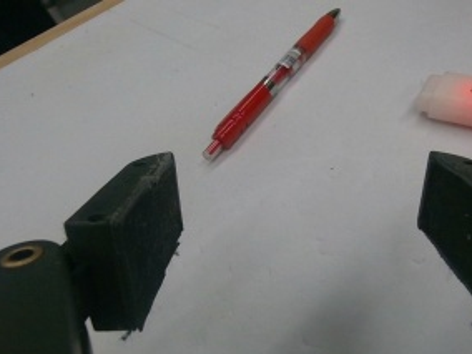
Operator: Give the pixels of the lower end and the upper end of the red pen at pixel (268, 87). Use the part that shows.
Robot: (204, 158) and (339, 10)
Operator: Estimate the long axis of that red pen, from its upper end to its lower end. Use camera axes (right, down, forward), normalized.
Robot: x=-0.59, y=0.71, z=-0.39
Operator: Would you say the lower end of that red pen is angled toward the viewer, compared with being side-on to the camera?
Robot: yes
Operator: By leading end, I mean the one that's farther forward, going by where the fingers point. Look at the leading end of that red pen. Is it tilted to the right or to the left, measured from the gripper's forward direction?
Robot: right
